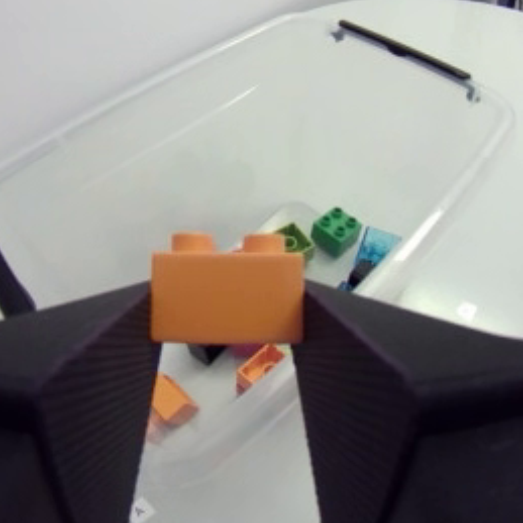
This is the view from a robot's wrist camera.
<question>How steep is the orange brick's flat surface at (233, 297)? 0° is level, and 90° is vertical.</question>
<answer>36°</answer>
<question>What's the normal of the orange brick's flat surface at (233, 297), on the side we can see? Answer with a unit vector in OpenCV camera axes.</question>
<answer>[0.08, 0.02, -1.00]</answer>
